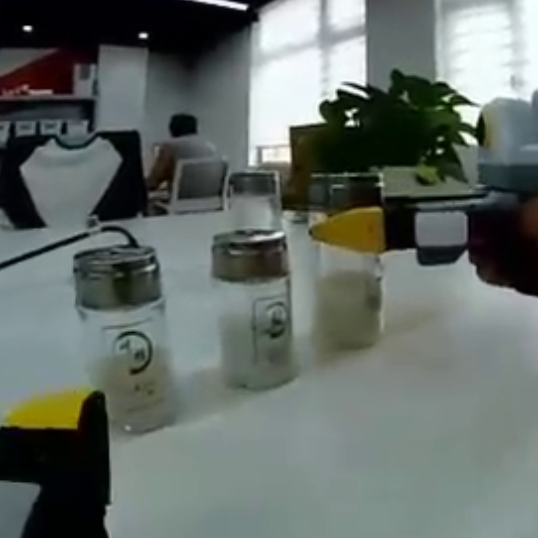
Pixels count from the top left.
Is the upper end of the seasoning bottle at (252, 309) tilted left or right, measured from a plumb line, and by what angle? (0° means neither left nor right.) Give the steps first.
Ends: upper (247, 230); lower (260, 388)
Axis, lower to upper (right, down, forward): [-0.05, -0.98, -0.19]
Up: [-0.03, -0.97, -0.24]
Result: 1° left
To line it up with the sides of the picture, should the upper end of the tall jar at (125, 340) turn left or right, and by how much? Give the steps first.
Ends: upper (113, 247); lower (145, 431)
Result: turn it 10° right
